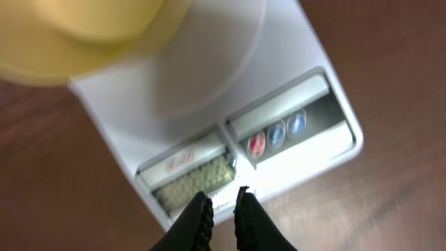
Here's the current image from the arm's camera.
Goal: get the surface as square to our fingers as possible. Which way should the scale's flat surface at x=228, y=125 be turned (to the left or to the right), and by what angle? turn it right by 3°
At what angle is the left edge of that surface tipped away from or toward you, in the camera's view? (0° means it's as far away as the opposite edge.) away by 3°
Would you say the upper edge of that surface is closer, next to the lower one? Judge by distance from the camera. yep
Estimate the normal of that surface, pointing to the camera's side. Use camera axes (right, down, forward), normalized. x=-0.07, y=0.21, z=-0.98
